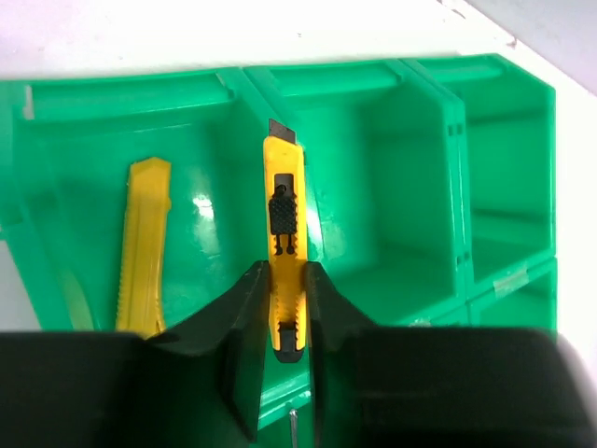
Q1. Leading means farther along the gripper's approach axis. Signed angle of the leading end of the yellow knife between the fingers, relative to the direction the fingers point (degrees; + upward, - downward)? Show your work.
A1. Ends: upper (284, 119); lower (289, 361)
Axis, lower to upper (right, down, forward): [-0.01, -0.97, -0.26]
Fingers: [0.00, -0.77, 0.64]
Result: 55

